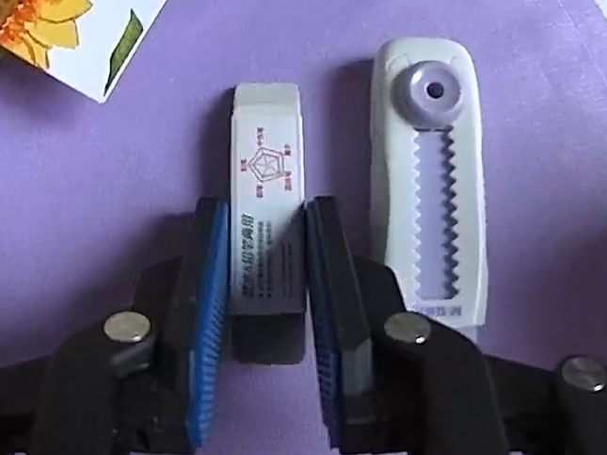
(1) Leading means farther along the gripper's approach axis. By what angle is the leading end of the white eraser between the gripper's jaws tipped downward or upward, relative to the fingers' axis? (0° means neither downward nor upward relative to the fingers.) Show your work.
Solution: Ends: upper x=264, y=82; lower x=268, y=329
Axis, lower to upper (right, down, forward): (-0.04, -0.99, 0.17)
Fingers: (-0.06, -0.51, 0.86)
Result: 50 degrees up.
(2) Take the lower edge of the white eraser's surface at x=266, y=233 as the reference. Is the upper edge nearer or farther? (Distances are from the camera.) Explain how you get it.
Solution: Normal (right, down, forward): (0.03, -0.15, -0.99)
Result: Farther.
